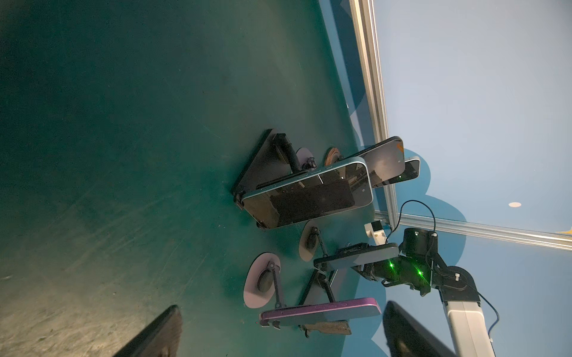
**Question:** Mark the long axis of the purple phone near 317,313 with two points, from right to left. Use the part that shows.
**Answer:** 379,306 and 259,320

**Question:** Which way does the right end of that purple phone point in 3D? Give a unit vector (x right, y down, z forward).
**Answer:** (0.93, -0.28, -0.25)

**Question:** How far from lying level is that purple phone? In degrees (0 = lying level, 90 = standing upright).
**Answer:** 61°.

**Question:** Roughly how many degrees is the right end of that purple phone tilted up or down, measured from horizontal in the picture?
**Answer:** 6° up.

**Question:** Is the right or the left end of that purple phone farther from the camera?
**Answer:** Left.

